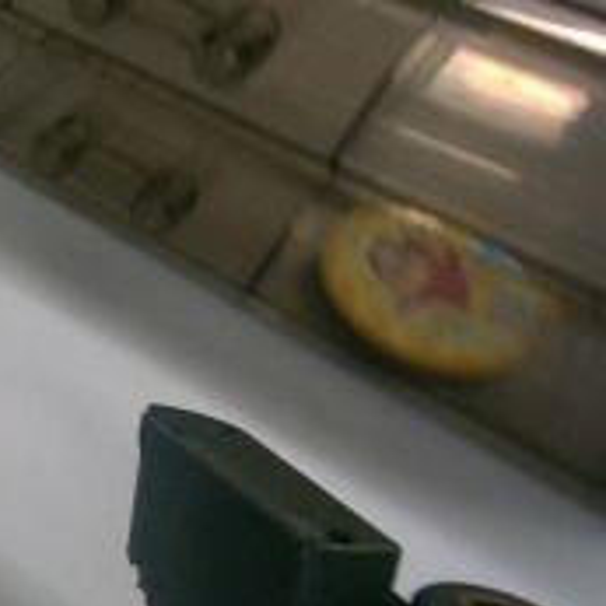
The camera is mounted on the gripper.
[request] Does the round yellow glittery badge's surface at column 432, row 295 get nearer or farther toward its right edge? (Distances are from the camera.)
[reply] nearer
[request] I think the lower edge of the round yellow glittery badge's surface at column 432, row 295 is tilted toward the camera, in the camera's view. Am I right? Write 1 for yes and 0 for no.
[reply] 0
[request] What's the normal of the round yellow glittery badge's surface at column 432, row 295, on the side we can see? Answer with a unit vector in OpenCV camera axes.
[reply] (-0.30, 0.53, -0.79)
